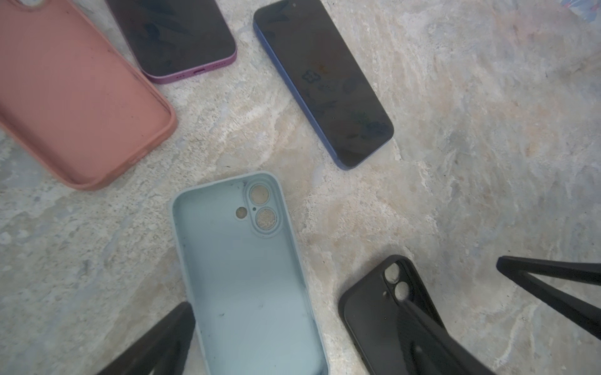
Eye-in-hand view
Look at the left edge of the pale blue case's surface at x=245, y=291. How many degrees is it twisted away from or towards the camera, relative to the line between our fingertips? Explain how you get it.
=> Normal (right, down, forward): [0.32, -0.18, -0.93]
Line between the fingertips: [1.00, 0.00, 0.04]
Result: towards the camera by 17°
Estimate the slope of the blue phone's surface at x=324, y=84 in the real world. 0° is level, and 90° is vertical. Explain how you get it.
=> Normal (right, down, forward): [0.32, -0.18, -0.93]
Up: [0.32, -0.19, -0.93]
Result: 1°
